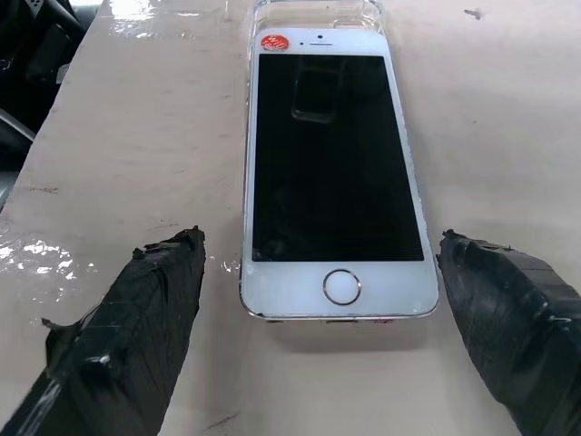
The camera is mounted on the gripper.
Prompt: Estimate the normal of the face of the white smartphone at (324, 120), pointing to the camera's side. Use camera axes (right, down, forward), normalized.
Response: x=0.06, y=-0.42, z=-0.90

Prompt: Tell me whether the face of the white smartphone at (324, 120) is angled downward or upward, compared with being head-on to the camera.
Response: upward

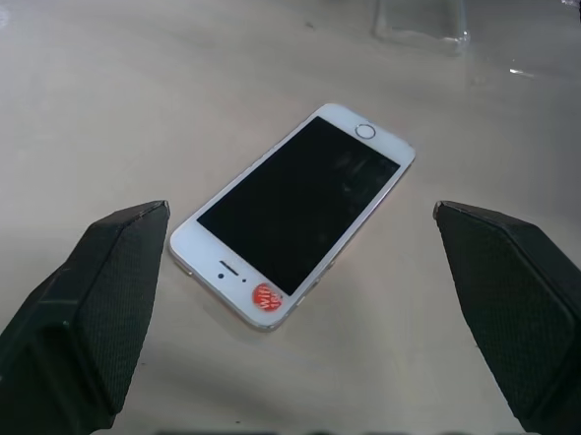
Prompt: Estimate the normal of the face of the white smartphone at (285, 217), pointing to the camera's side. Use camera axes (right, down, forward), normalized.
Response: x=0.16, y=-0.53, z=-0.84

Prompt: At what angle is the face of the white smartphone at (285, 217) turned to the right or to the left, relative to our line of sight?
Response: 10° to the right

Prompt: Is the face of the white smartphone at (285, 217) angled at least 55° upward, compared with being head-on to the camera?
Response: nope

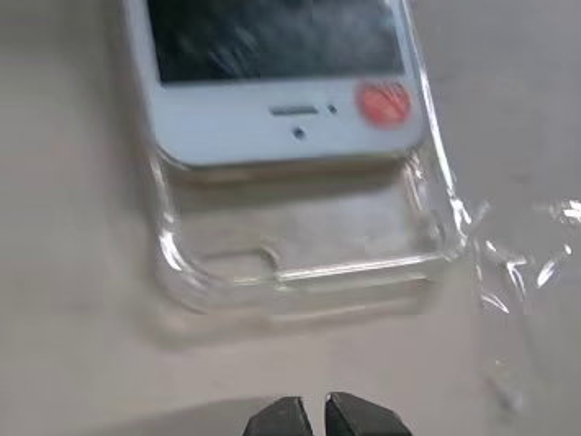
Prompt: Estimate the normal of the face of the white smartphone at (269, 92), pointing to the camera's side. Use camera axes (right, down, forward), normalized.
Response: x=0.25, y=-0.42, z=-0.87

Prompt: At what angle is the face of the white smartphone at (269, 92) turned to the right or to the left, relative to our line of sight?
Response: 15° to the right

